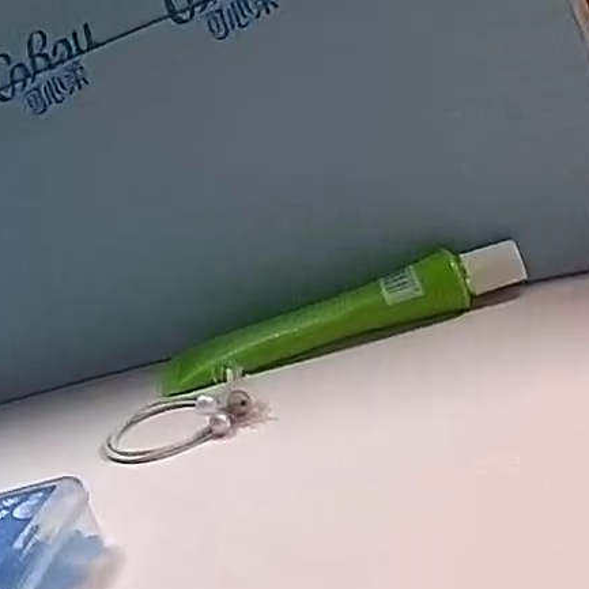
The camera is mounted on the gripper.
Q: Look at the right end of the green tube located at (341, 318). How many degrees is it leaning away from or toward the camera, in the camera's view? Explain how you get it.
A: Ends: right (523, 262); left (157, 380)
Axis, left to right (right, down, forward): [0.93, -0.35, -0.14]
Result: 6 degrees toward.
